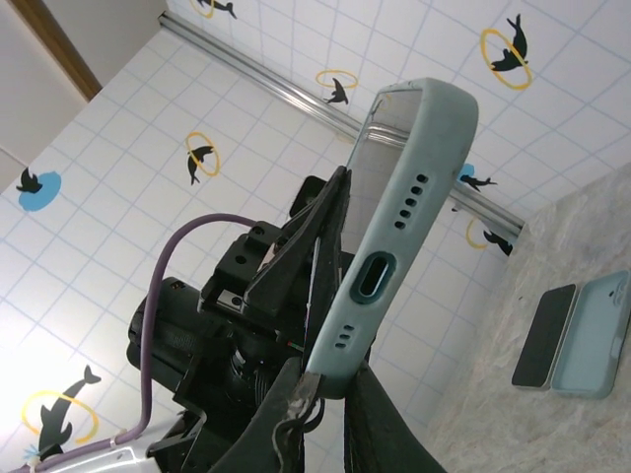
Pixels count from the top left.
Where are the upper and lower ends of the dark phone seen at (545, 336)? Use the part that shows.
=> (565, 281) and (525, 390)
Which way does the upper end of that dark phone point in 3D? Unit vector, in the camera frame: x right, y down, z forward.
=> (0.51, -0.80, 0.31)
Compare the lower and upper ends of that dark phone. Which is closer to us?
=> the lower end
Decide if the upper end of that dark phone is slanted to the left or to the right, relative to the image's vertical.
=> to the right
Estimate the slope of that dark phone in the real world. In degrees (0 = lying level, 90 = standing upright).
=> 1°
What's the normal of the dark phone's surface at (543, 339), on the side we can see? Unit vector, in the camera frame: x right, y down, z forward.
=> (-0.86, -0.51, 0.07)
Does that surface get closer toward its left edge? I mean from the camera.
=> no
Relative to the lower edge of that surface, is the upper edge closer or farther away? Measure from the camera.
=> farther away
